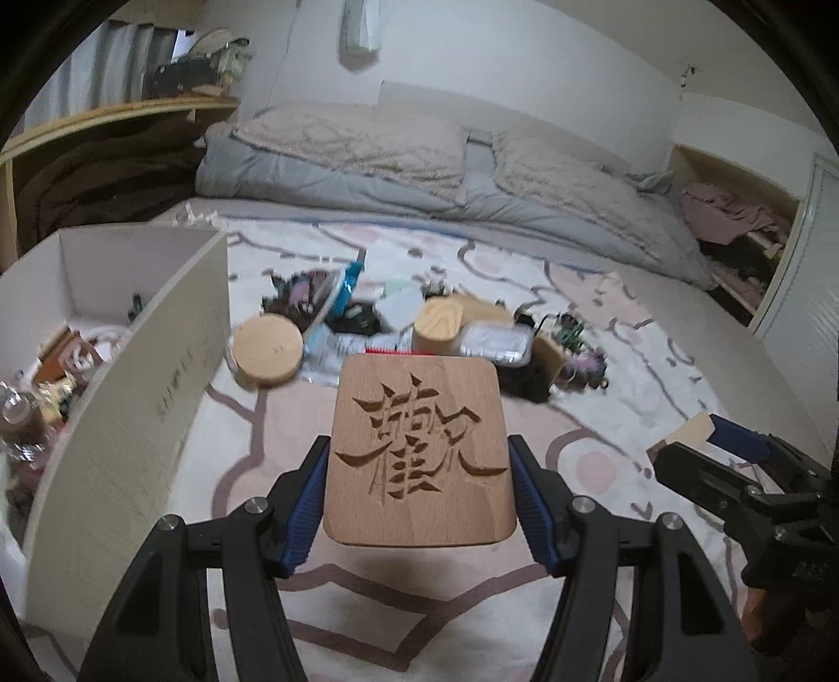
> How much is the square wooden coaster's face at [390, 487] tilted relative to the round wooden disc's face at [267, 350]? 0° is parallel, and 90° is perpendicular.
19 deg.
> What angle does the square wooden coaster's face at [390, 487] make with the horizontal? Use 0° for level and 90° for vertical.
15 deg.
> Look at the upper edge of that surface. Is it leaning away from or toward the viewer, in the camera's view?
Away.
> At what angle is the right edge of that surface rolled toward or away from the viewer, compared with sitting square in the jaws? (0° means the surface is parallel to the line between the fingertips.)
Away by 2 deg.
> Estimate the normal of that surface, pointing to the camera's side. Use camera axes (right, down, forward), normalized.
[0.06, -0.64, -0.77]
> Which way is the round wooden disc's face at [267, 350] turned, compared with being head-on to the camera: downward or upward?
Up.
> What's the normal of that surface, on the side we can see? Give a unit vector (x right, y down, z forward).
[0.36, -0.49, -0.80]
